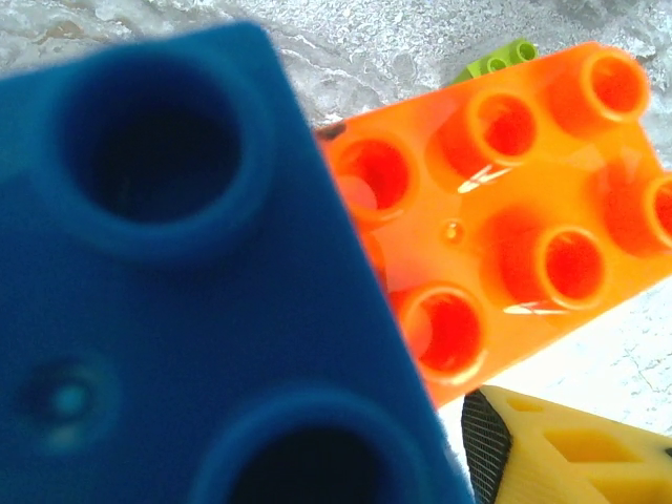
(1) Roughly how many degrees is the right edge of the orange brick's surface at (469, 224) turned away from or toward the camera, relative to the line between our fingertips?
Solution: Away from the camera by 14°
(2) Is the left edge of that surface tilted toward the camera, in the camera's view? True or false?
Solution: True
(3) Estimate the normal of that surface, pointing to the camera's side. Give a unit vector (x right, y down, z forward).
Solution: (0.22, -0.14, -0.97)
